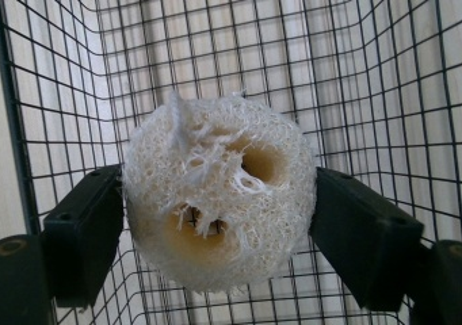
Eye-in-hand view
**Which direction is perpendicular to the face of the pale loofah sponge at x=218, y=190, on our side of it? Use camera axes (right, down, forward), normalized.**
(0.17, 0.15, -0.97)

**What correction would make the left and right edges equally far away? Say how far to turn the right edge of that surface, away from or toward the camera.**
turn it 8° toward the camera

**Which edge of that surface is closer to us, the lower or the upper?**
the upper edge

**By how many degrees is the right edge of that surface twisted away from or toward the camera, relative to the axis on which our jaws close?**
1° away from the camera

